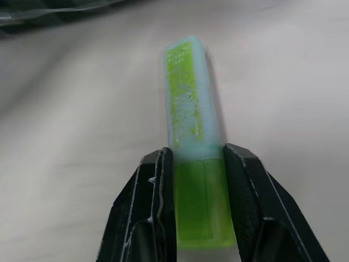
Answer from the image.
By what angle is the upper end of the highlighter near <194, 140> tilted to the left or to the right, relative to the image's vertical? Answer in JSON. {"direction": "left", "degrees": 8}
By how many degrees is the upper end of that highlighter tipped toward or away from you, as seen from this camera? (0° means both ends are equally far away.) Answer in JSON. {"direction": "away", "degrees": 33}
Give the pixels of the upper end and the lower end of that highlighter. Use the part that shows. <179, 38> and <210, 248>
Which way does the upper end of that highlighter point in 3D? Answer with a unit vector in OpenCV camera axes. (-0.08, -0.87, 0.49)
